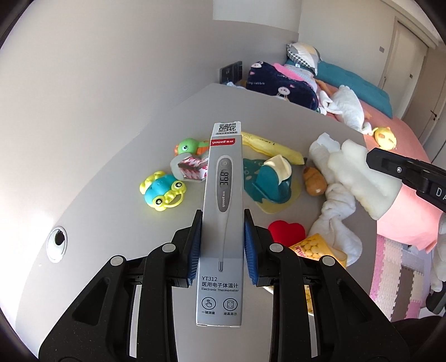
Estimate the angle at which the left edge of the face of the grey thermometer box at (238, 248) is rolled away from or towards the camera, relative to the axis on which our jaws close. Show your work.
Normal (right, down, forward): (-0.11, -0.49, -0.86)
Line between the fingertips: (1.00, 0.01, 0.01)
Result: 7° away from the camera.
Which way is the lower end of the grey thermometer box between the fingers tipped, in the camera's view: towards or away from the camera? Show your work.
Ends: lower (217, 326); upper (227, 121)
Axis, upper to lower (right, down, forward): (-0.05, 0.87, -0.49)
Result: Towards the camera.
